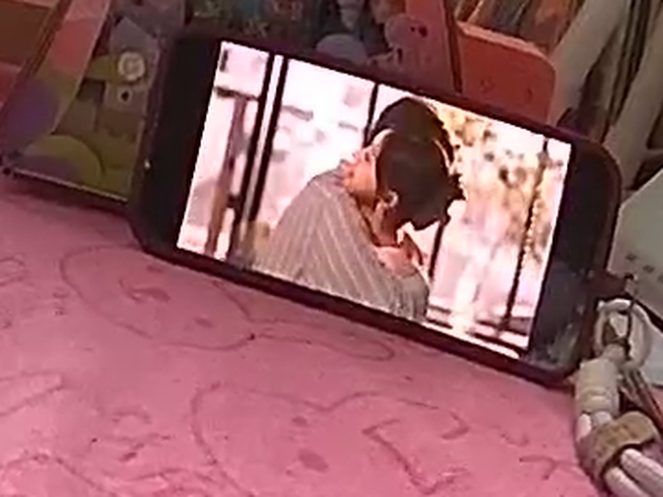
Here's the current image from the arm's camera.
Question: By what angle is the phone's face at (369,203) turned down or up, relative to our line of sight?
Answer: 7° up.

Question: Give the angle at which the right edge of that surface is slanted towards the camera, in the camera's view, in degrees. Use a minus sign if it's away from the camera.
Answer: 0

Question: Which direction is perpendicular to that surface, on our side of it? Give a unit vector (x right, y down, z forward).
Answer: x=-0.02, y=-0.08, z=-1.00

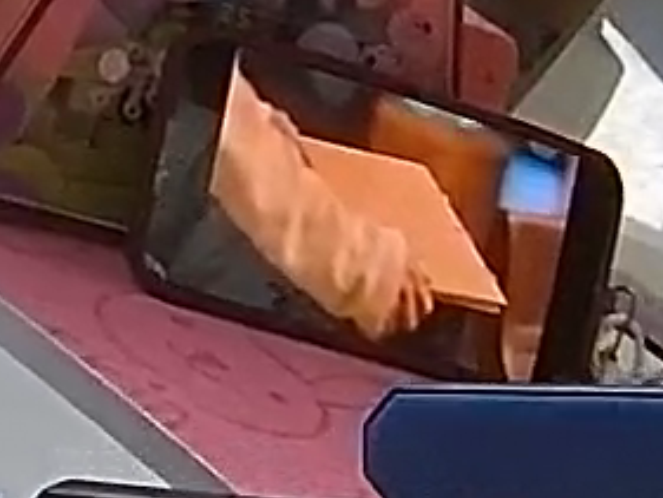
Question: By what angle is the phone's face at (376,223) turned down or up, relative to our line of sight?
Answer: 3° down.

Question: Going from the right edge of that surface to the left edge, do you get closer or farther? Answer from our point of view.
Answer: Closer.

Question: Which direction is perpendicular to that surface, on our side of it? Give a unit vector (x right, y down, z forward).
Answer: x=0.36, y=0.07, z=-0.93

